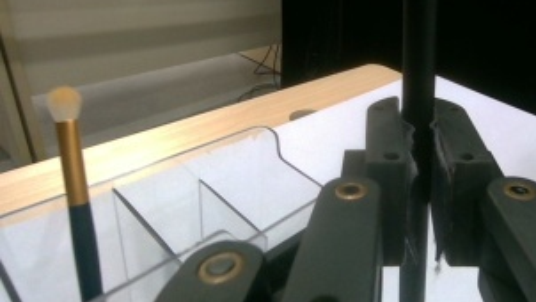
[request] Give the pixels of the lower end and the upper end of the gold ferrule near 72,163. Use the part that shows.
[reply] 79,205 and 66,121
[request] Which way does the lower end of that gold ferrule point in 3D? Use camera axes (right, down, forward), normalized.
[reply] [0.14, 0.98, 0.11]
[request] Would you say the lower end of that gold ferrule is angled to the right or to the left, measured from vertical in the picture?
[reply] right
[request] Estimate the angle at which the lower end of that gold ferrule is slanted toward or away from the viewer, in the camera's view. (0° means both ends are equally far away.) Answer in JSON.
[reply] {"direction": "away", "degrees": 4}
